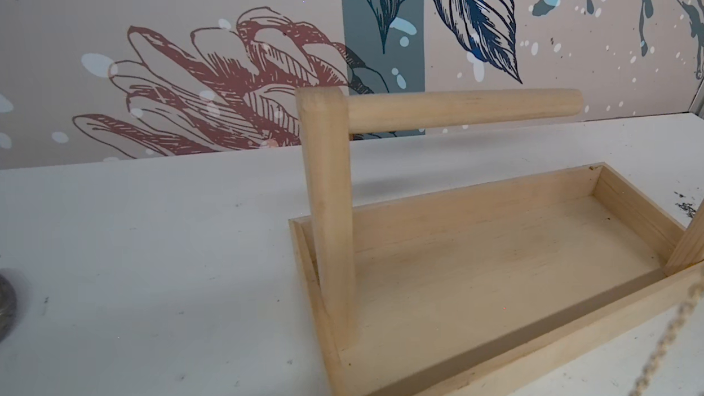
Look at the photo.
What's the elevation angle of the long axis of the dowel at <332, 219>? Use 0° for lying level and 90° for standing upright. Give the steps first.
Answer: Ends: lower <343, 348>; upper <321, 86>
Axis, upper to lower (right, down, forward): [0.03, 0.79, 0.61]
Up: [-0.04, -0.81, -0.59]
Result: 88°
